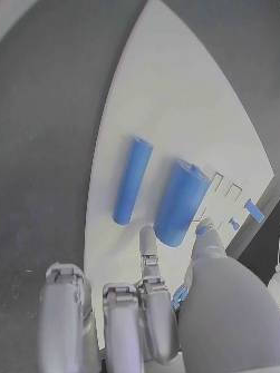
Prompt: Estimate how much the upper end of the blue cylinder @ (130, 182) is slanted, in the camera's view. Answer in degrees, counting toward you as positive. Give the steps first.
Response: Ends: upper (144, 140); lower (119, 224)
Axis, lower to upper (right, down, forward): [0.35, -0.88, -0.33]
Result: 20

